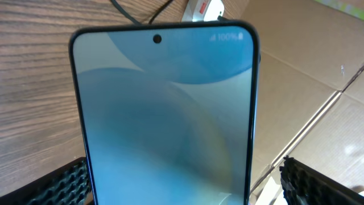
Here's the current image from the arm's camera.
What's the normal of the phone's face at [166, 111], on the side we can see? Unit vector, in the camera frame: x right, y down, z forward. (-0.04, 0.32, -0.95)
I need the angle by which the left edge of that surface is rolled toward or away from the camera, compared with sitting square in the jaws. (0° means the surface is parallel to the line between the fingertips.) 2 deg away from the camera
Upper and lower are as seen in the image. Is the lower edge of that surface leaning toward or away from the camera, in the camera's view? away from the camera
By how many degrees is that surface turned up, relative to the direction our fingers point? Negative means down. 7
